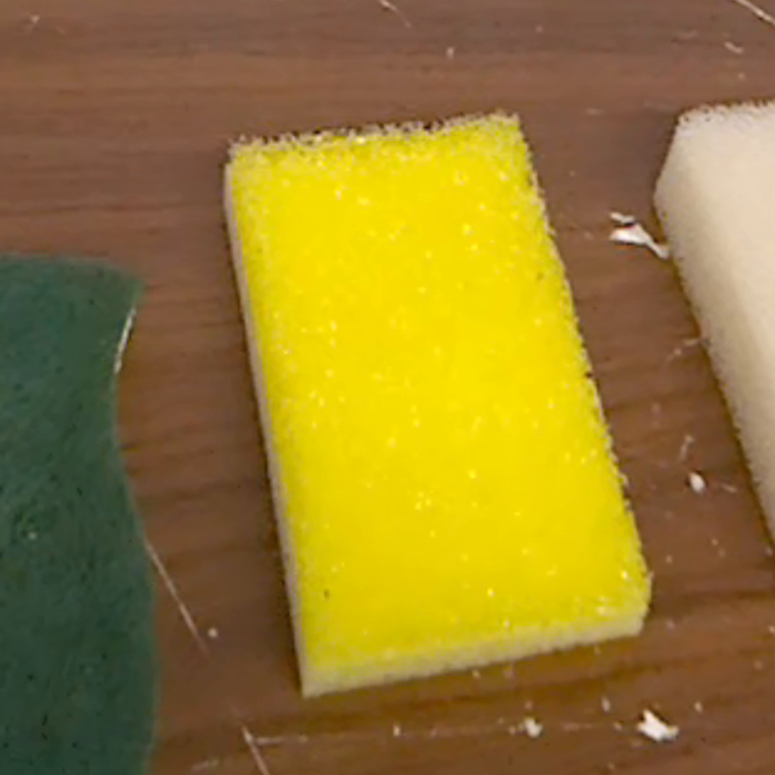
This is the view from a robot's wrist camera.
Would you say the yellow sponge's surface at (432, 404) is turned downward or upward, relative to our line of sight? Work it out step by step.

Normal (right, down, forward): (0.08, -0.45, -0.89)
Result: upward

